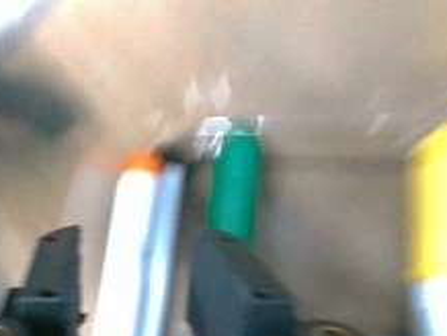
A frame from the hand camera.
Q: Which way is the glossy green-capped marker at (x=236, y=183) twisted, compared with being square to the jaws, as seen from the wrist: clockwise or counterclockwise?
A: CW
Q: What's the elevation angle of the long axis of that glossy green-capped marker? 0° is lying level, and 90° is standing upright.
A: 10°
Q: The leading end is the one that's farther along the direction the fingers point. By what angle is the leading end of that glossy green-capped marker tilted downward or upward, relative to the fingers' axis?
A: 58° up
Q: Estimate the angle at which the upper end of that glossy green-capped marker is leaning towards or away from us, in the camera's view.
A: 25° away
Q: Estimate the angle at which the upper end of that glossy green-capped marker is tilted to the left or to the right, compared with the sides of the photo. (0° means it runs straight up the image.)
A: 7° right
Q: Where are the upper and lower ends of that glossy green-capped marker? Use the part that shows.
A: (x=243, y=123) and (x=229, y=241)
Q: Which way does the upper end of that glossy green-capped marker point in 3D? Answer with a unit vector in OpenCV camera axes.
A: x=0.10, y=-0.89, z=0.44
